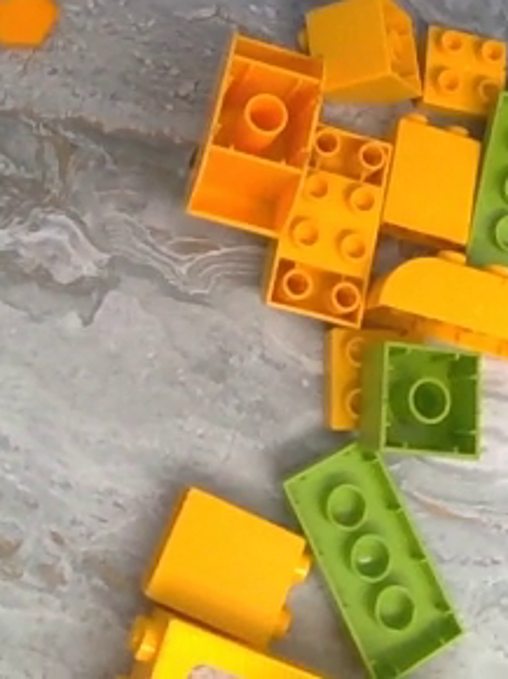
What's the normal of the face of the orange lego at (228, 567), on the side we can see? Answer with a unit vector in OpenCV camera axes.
x=0.19, y=-0.09, z=-0.98
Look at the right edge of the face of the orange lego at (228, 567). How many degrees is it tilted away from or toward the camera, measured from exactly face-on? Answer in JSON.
{"direction": "away", "degrees": 10}
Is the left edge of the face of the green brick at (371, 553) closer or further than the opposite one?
Closer
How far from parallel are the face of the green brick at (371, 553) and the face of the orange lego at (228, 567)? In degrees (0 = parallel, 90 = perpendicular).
2°
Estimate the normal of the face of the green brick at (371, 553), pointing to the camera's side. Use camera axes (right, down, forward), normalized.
x=0.16, y=-0.08, z=-0.98
